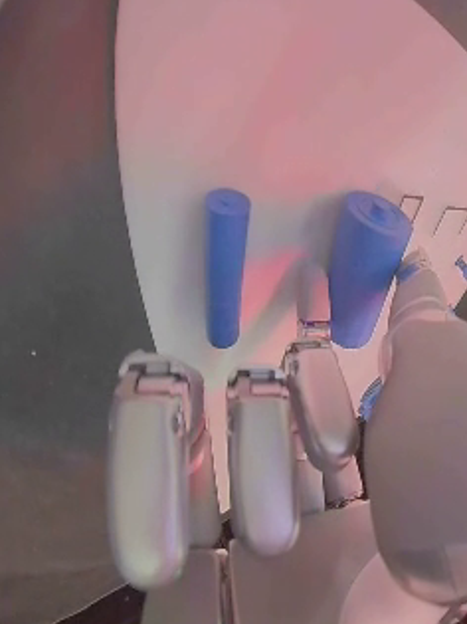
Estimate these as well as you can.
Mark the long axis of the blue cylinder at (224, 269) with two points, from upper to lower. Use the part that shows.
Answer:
(230, 190) and (223, 347)
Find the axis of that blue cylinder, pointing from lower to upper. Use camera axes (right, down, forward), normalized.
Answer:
[0.04, -0.73, -0.69]
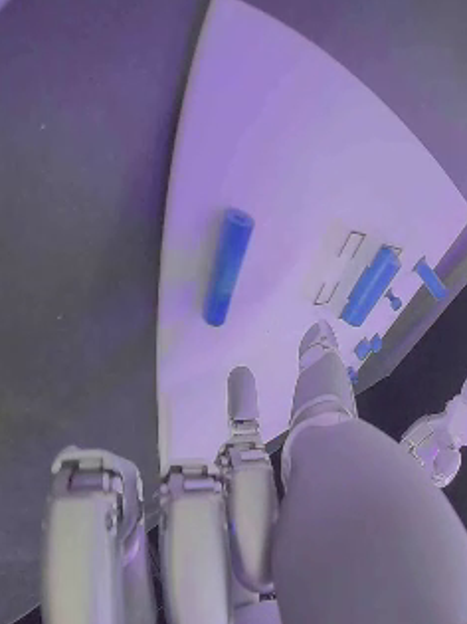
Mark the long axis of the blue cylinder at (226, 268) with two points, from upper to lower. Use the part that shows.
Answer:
(242, 211) and (212, 325)
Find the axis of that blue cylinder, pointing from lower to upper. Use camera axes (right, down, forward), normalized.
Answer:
[0.27, -0.77, -0.58]
